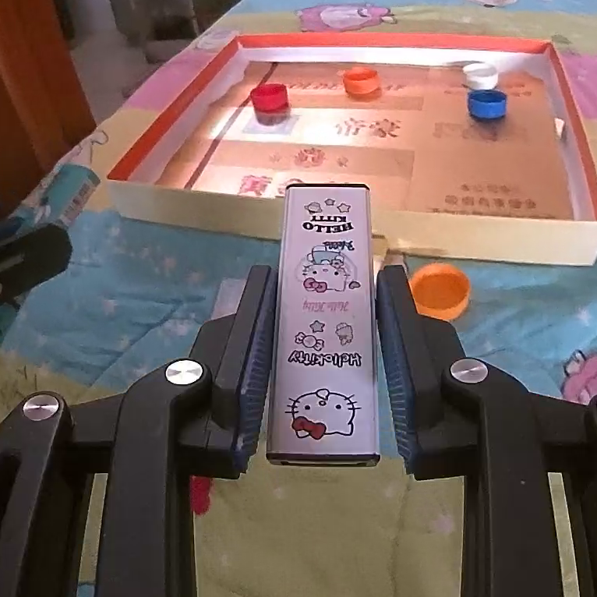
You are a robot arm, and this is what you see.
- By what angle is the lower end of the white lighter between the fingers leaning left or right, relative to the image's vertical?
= 2 deg left
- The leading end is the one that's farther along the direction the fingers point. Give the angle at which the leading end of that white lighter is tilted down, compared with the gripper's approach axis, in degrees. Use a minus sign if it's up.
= -34
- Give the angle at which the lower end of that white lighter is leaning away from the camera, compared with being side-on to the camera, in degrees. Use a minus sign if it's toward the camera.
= -22
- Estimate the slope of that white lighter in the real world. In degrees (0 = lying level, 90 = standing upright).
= 13 deg
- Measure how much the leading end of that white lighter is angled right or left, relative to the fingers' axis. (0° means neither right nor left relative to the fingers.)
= 2 deg right
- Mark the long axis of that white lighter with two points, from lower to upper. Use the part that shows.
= (x=320, y=465) and (x=330, y=183)
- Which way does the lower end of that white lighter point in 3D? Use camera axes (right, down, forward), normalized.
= [-0.06, 0.92, -0.40]
